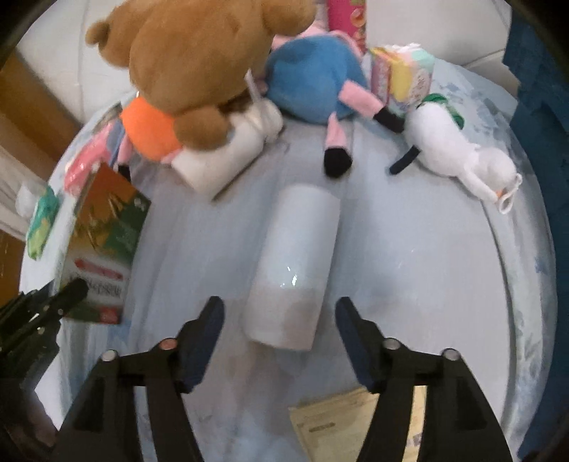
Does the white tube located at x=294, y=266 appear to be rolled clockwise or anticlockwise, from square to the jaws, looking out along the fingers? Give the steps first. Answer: Ends: upper x=313, y=186; lower x=272, y=346
Axis, lower to upper (right, down, forward): [0.25, -0.92, 0.30]
Fingers: [-0.02, -0.21, 0.98]
Result: clockwise
